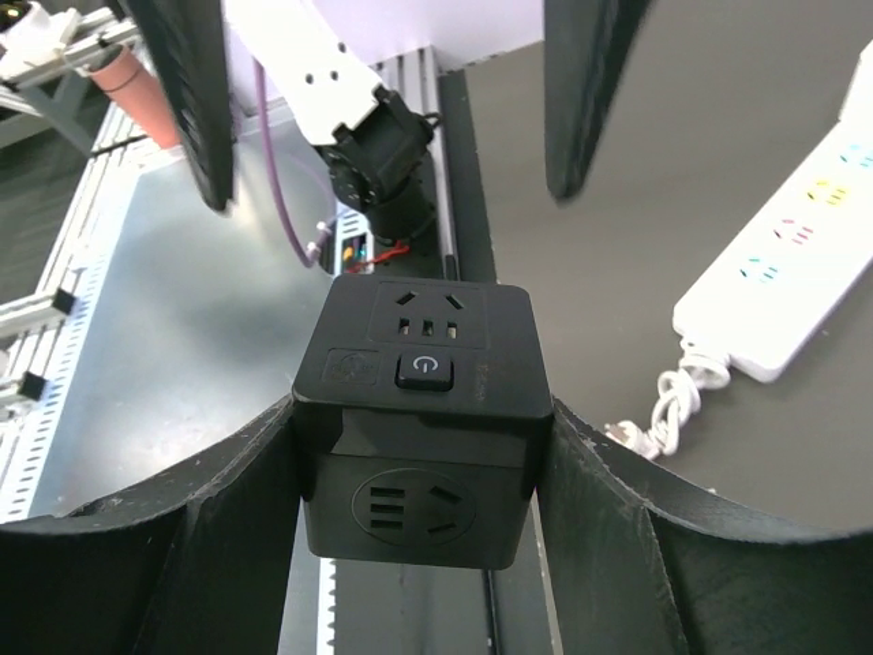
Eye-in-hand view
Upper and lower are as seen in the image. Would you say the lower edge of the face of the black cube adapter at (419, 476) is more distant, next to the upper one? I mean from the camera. yes
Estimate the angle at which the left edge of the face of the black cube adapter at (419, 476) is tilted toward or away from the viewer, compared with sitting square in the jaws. away by 2°
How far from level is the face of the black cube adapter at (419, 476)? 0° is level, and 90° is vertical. 64°
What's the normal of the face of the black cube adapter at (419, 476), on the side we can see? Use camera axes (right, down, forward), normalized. x=-0.03, y=0.54, z=-0.84
